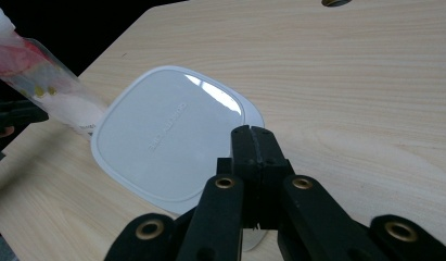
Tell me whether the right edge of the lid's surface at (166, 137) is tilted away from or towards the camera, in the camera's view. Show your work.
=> Normal (right, down, forward): x=-0.11, y=-0.35, z=-0.93
Result: Towards the camera.
